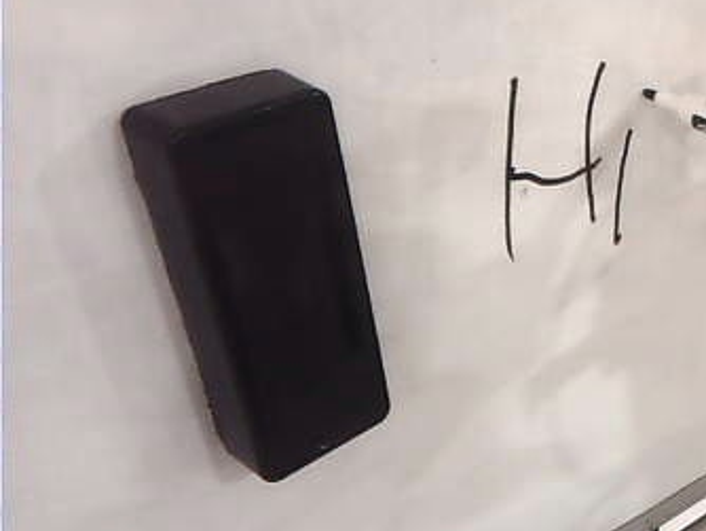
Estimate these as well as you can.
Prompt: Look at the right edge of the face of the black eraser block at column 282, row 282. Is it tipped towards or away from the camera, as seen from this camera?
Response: away from the camera

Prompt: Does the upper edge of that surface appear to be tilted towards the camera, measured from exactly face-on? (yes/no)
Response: yes

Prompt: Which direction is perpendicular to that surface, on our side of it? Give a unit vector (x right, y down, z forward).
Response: (0.52, 0.36, -0.77)

